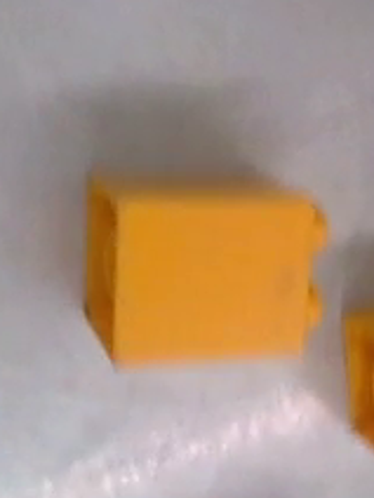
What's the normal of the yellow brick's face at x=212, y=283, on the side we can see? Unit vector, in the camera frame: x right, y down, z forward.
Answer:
x=0.26, y=0.21, z=-0.94
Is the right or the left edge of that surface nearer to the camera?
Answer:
left
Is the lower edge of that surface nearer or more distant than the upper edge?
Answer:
more distant
